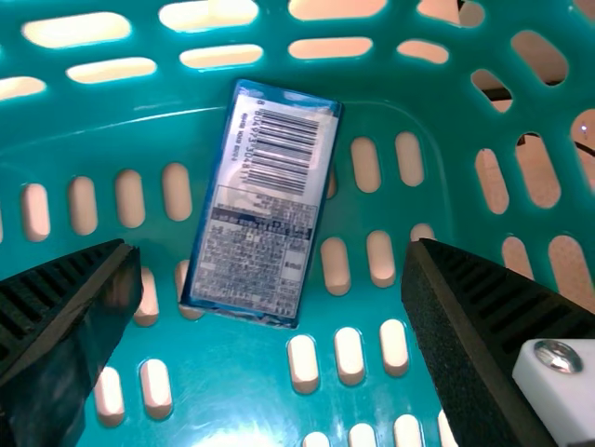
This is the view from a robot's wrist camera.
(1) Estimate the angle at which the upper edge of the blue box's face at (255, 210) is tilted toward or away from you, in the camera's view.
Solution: Away by 3 degrees.
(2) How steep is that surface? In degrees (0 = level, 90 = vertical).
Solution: 2 degrees.
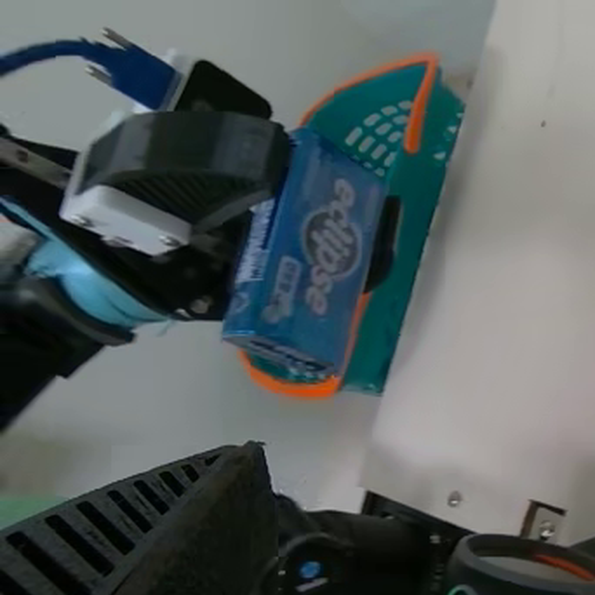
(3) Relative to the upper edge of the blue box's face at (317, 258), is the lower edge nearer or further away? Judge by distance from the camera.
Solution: Nearer.
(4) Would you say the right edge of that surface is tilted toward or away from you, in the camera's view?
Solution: Away.
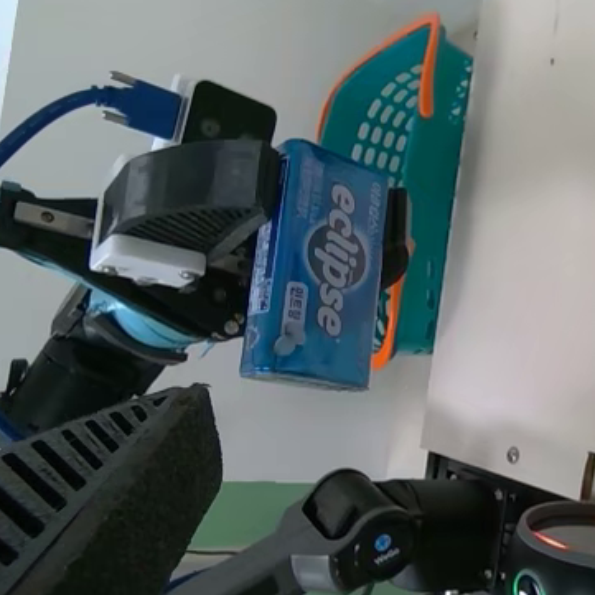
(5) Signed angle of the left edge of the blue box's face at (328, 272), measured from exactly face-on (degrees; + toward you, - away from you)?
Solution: 30
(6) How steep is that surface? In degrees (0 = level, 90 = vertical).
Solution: 86 degrees.
